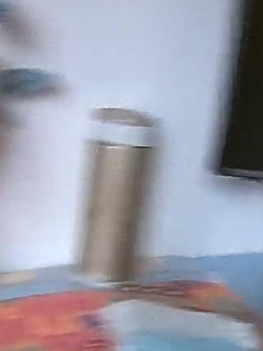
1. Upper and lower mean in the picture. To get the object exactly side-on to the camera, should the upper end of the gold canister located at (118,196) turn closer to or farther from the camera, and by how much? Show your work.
Ends: upper (128,109); lower (106,284)
Axis, lower to upper (right, down, forward): [0.13, -0.95, -0.30]
Result: turn it farther from the camera by 21°
